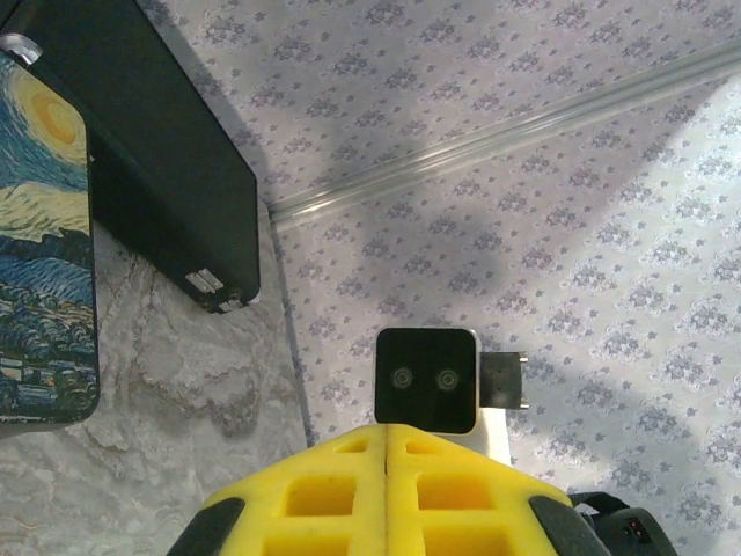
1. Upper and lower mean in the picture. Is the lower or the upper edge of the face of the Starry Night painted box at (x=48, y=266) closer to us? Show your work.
Normal (right, down, forward): (0.94, -0.30, -0.13)
Result: Lower
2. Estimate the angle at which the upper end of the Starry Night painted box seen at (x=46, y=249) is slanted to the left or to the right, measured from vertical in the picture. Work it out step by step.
Ends: upper (x=42, y=64); lower (x=50, y=426)
Result: 1° left
